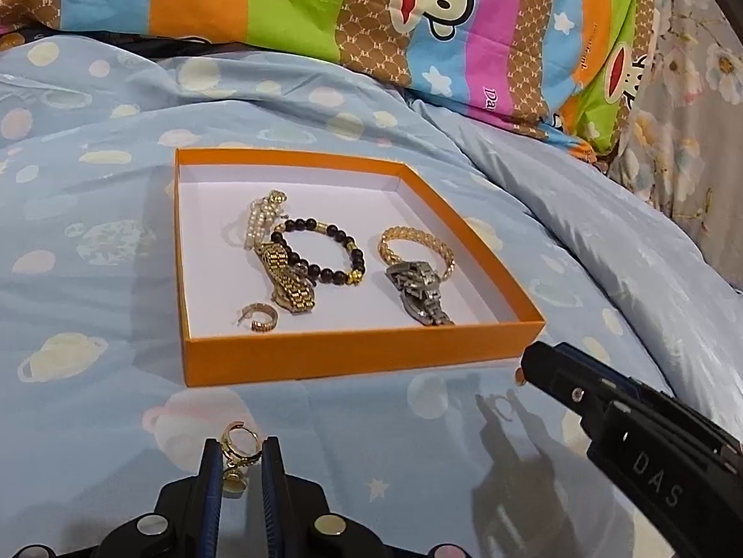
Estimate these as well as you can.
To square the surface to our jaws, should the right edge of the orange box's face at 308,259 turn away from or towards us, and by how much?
Turn it towards us by 4 degrees
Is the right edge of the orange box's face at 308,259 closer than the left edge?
No
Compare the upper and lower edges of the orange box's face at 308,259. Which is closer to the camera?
The lower edge
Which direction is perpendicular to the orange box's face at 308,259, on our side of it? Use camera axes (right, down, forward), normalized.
x=0.31, y=-0.76, z=-0.57
